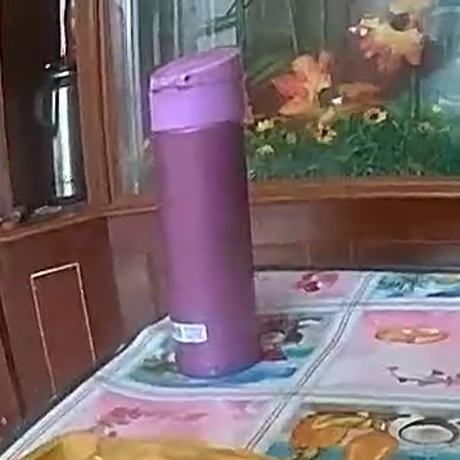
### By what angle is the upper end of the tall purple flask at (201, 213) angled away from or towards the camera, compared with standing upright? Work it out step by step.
Ends: upper (194, 51); lower (218, 375)
Axis, lower to upper (right, down, forward): [-0.10, -0.98, -0.18]
Up: [-0.11, -0.98, -0.19]
Result: 1 degree away from the camera.

